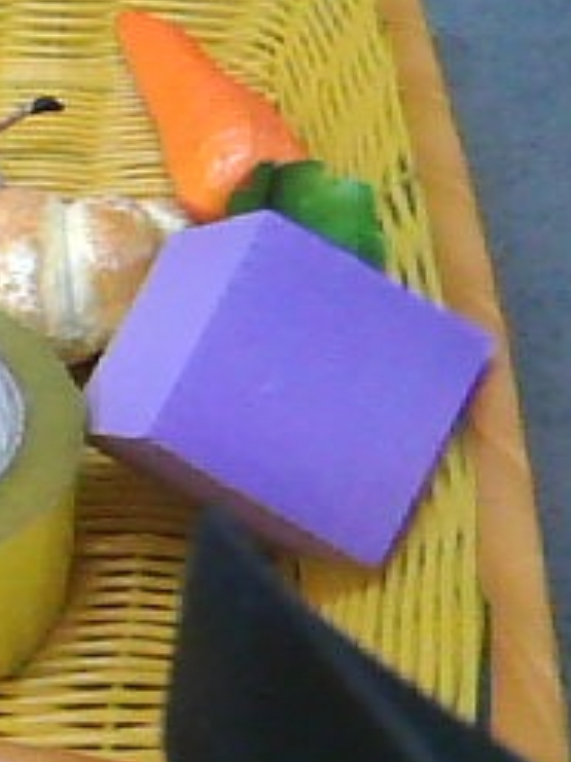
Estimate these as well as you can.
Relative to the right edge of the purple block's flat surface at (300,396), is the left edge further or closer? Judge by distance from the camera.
closer
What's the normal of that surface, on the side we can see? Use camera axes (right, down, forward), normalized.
(0.41, -0.04, -0.91)
